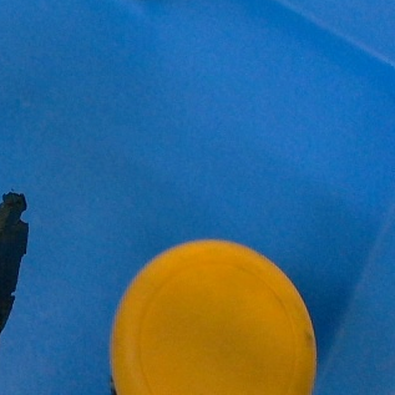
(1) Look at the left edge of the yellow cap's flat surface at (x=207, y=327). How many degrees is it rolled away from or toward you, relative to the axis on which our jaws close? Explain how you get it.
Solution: Normal (right, down, forward): [0.09, -0.28, -0.96]
Line between the fingertips: [1.00, 0.01, 0.02]
Result: 4° toward
